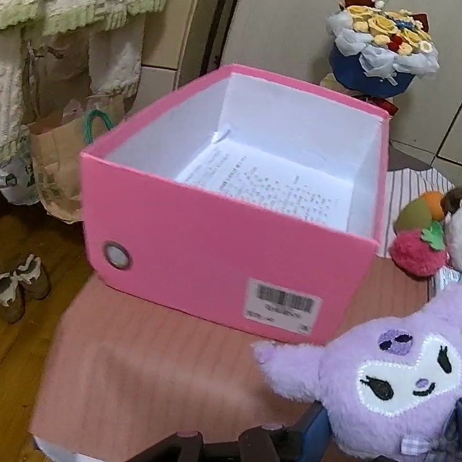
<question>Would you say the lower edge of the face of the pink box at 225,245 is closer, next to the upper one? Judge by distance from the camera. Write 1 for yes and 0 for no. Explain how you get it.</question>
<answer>Normal (right, down, forward): [-0.32, 0.56, -0.76]
Result: 0</answer>
